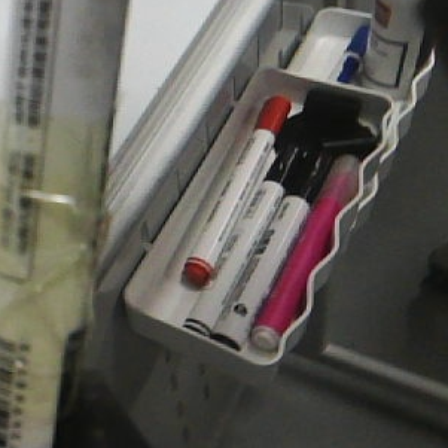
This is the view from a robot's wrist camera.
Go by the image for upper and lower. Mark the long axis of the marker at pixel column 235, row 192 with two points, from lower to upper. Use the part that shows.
column 190, row 284 and column 283, row 96
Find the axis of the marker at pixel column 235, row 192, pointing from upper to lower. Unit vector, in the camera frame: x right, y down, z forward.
[-0.34, 0.73, -0.59]
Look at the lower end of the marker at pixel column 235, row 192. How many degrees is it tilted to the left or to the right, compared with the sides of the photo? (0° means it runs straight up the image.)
Left by 26°.
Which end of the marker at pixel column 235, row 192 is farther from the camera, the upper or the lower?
Upper.
